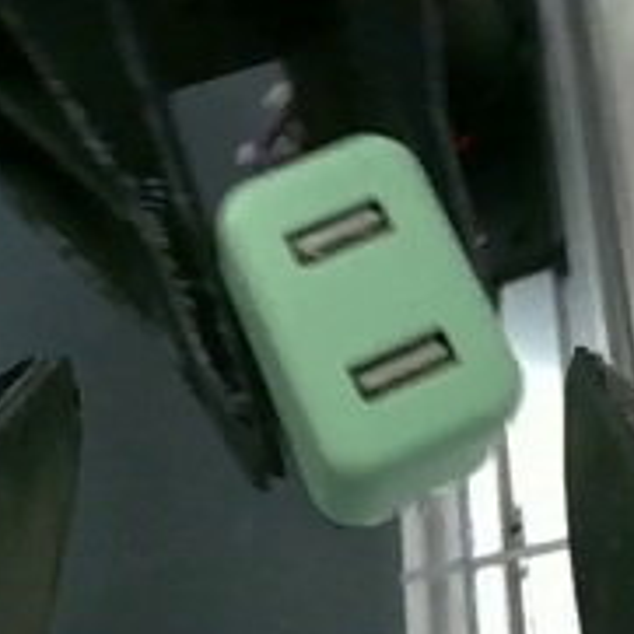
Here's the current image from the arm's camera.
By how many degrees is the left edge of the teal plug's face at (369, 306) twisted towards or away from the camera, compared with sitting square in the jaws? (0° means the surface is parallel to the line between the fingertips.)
2° towards

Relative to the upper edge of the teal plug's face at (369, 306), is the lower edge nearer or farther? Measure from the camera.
nearer

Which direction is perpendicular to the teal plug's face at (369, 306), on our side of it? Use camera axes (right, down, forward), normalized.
x=-0.01, y=-0.30, z=-0.95

